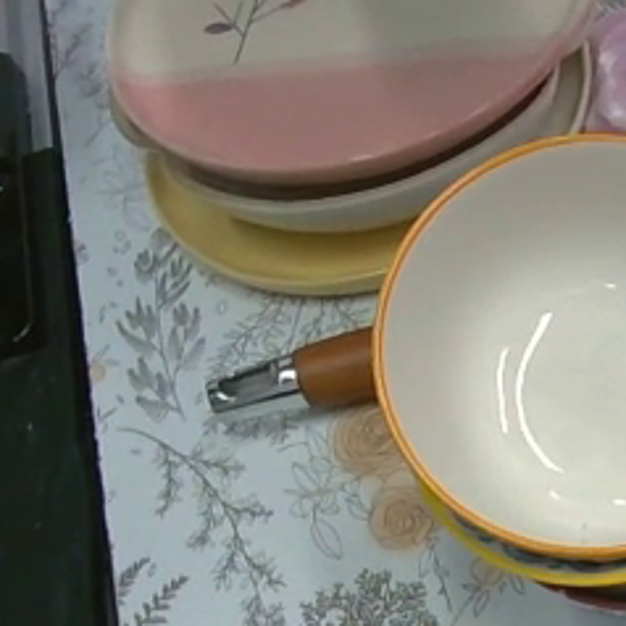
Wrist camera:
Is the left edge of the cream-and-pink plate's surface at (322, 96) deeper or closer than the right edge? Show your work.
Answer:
Normal (right, down, forward): (-0.38, -0.65, -0.66)
Result: Deeper
